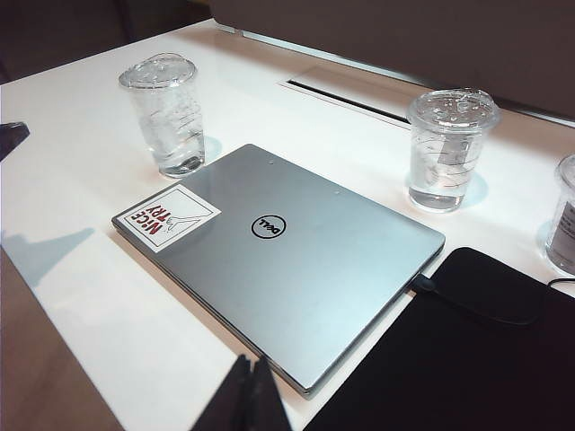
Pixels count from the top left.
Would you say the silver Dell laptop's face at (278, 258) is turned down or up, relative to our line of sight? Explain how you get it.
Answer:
Normal (right, down, forward): [-0.07, -0.75, -0.65]
Result: up
